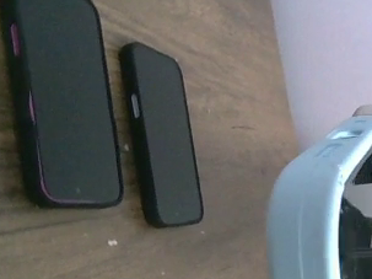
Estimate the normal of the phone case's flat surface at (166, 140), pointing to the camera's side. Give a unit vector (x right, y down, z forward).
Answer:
[0.85, -0.21, -0.48]
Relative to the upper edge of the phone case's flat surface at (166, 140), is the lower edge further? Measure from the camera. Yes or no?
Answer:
no
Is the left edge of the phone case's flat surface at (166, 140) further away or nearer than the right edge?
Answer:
nearer
